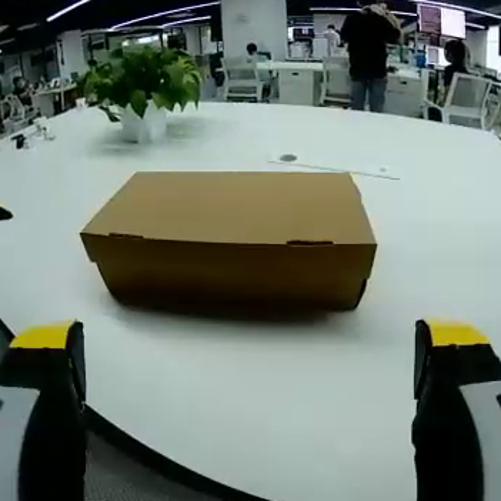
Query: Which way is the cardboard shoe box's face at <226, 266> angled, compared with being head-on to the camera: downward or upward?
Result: Down
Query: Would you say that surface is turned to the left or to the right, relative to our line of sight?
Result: Left
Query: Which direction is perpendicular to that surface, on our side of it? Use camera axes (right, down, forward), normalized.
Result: x=-0.12, y=0.64, z=-0.76
